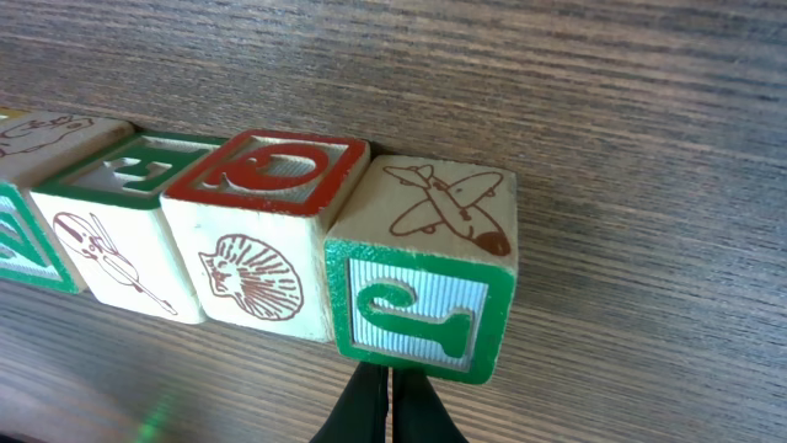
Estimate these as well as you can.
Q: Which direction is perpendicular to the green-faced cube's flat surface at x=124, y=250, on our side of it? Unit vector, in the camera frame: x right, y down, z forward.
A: (-0.23, 0.55, -0.80)
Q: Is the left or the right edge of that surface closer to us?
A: right
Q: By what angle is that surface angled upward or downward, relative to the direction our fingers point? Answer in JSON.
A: {"direction": "down", "degrees": 10}
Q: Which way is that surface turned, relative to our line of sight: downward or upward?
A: down
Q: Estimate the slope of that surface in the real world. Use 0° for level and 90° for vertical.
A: 1°
